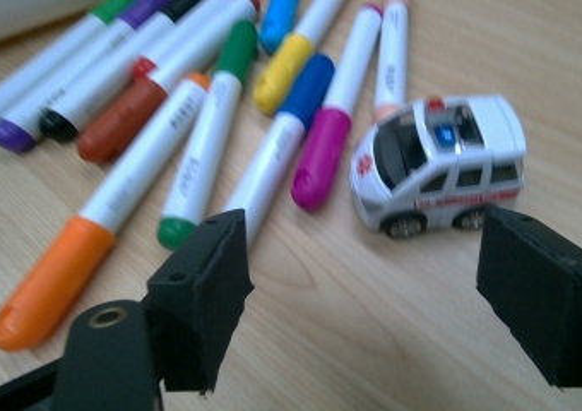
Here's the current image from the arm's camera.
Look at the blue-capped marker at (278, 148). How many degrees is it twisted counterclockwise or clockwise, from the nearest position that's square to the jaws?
27° CW
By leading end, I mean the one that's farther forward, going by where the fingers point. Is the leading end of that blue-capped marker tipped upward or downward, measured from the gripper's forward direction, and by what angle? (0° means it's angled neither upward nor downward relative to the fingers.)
44° up
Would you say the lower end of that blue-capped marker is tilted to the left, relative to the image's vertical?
Yes
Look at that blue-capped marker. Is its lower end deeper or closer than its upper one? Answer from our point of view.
Closer
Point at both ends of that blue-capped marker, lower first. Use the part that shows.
(232, 236) and (326, 56)
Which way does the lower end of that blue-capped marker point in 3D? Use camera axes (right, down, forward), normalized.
(-0.38, 0.83, -0.40)
